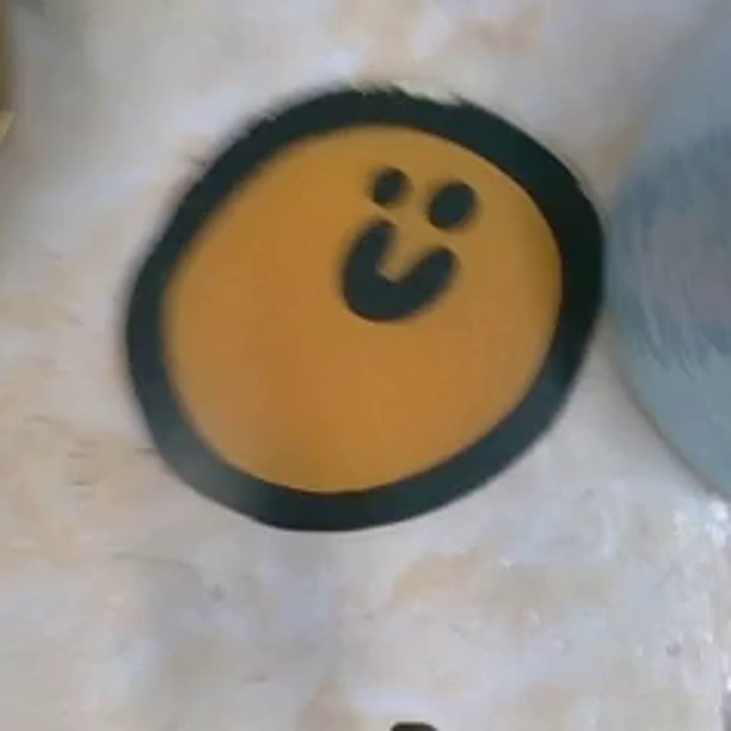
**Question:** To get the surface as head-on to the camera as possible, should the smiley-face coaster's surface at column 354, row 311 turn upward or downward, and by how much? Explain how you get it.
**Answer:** Normal (right, down, forward): (-0.04, -0.09, -1.00)
Result: turn it down by 7°

